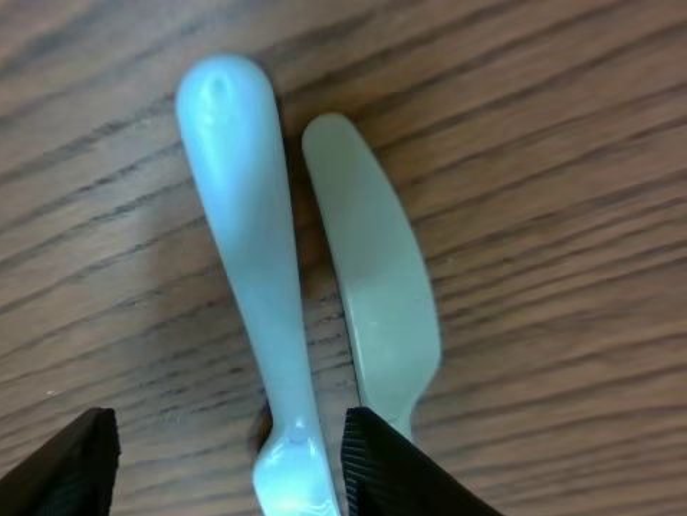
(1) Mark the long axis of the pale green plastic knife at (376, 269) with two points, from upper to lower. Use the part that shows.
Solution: (332, 112) and (422, 437)
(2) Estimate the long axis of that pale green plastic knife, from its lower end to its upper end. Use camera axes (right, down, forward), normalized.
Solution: [-0.26, -0.89, -0.37]
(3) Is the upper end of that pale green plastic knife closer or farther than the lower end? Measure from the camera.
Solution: closer
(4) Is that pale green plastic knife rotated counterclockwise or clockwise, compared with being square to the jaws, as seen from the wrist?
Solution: counterclockwise
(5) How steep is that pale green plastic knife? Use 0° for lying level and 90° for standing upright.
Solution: 1°
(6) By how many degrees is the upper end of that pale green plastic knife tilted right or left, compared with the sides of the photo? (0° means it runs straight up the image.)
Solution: left by 15°
